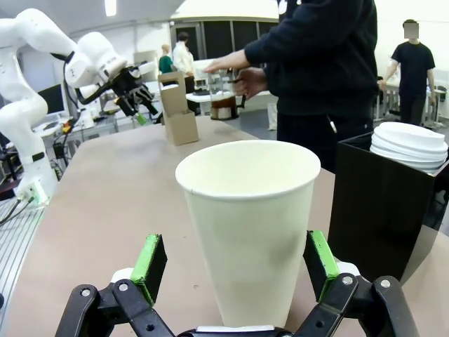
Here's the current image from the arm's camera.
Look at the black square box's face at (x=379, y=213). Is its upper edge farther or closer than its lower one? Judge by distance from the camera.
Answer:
Closer.
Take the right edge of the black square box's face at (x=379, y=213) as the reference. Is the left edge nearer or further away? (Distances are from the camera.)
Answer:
Further away.
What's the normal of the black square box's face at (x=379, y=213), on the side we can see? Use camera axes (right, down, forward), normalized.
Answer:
(-0.88, 0.26, -0.39)
